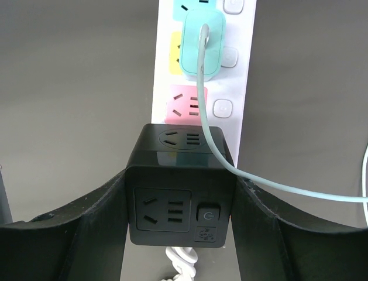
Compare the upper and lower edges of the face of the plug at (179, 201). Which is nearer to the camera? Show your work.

Normal (right, down, forward): x=0.00, y=0.36, z=-0.93
Result: the upper edge

